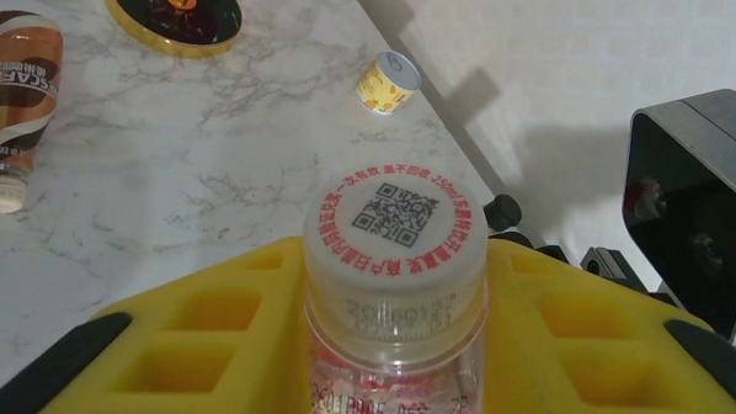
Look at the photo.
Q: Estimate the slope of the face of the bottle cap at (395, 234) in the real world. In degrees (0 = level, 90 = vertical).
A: 36 degrees
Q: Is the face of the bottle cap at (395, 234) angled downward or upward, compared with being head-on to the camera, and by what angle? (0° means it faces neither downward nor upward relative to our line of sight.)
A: 43 degrees up
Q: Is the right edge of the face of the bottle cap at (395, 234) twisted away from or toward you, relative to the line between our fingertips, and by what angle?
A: 0 degrees
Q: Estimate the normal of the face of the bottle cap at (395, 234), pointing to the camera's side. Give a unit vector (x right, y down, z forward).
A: (-0.03, -0.72, -0.69)
